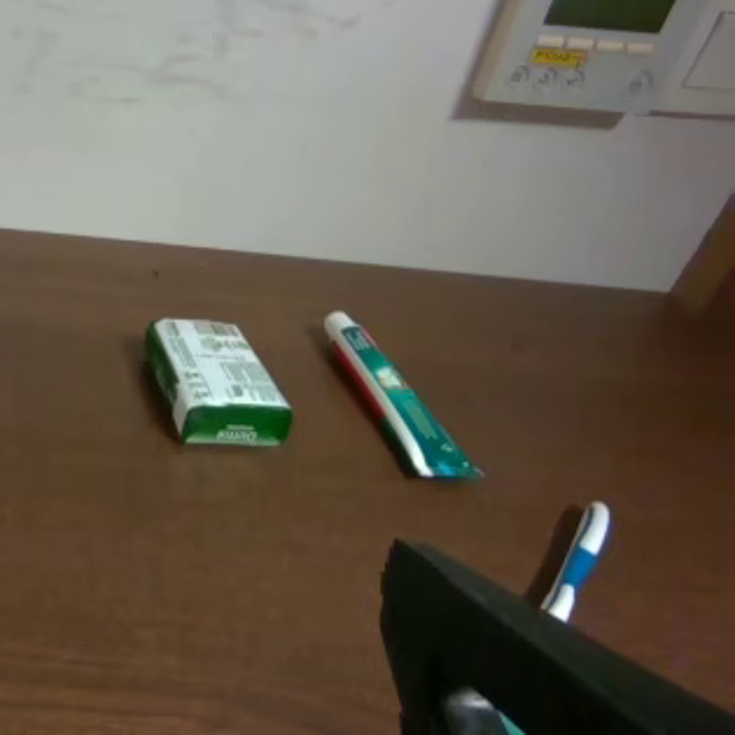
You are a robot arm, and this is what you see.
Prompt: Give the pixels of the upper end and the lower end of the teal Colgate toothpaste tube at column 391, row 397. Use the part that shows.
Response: column 331, row 314 and column 456, row 489

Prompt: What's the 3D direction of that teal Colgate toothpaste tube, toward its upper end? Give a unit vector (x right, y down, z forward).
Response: x=-0.39, y=-0.62, z=0.68

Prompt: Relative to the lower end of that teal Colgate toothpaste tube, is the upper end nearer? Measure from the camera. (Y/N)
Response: N

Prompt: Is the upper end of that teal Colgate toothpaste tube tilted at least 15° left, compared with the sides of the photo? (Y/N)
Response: Y

